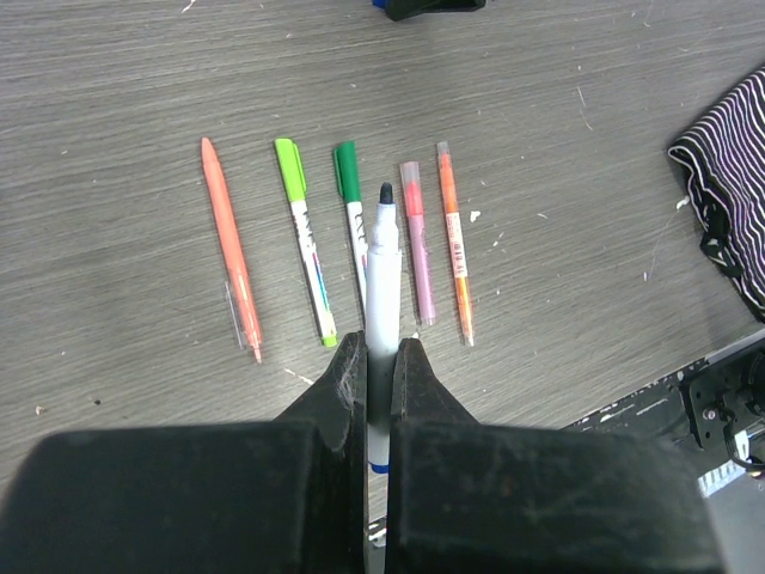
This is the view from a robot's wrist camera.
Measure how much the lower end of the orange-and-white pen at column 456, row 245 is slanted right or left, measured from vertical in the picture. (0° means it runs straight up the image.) 8° right.
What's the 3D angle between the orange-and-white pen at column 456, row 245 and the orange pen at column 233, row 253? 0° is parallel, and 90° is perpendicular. 4°.
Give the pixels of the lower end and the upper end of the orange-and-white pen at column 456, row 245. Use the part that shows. column 470, row 346 and column 441, row 142
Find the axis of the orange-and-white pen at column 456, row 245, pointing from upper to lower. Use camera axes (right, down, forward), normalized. (0.15, 0.99, 0.05)
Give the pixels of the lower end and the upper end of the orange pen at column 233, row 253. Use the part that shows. column 259, row 363 and column 205, row 137
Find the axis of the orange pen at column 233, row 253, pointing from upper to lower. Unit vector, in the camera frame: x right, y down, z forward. (0.21, 0.97, 0.07)
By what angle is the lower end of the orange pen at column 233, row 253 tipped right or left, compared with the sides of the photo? 13° right.
